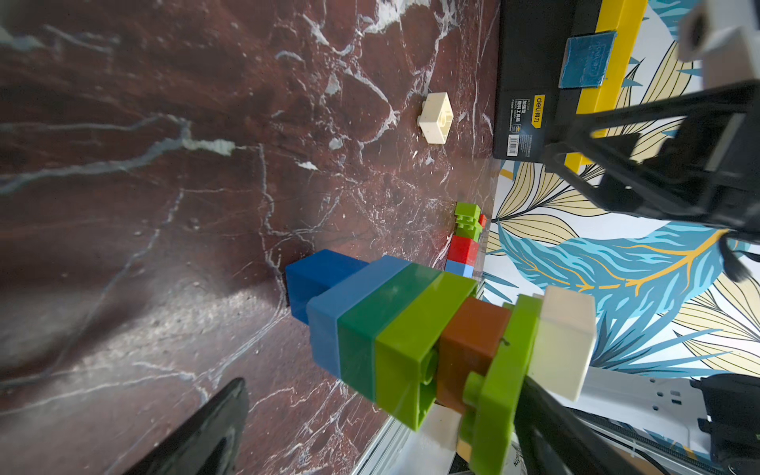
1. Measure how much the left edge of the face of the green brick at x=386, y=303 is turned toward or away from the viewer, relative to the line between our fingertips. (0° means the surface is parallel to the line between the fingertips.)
2° away
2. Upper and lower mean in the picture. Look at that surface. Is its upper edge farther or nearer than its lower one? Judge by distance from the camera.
farther
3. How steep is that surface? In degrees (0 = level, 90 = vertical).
89°
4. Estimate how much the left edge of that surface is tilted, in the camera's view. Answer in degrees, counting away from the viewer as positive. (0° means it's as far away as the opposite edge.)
2
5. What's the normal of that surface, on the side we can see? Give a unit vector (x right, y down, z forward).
[-0.03, -0.92, -0.39]
